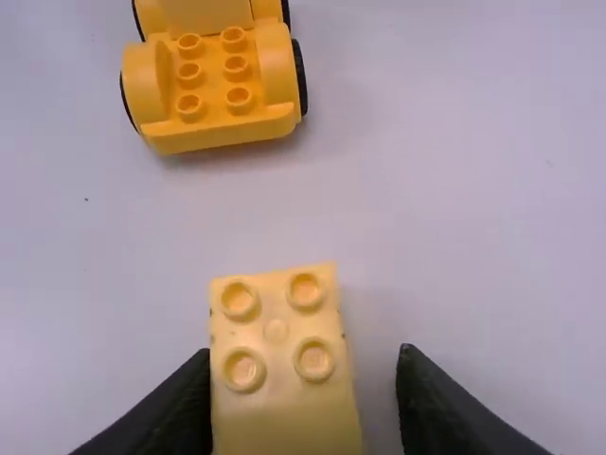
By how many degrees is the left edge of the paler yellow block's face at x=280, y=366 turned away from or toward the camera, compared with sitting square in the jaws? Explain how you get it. Normal (right, down, forward): (0.01, -0.45, -0.90)
Line between the fingertips: (1.00, -0.01, -0.01)
Result: toward the camera by 1 degree
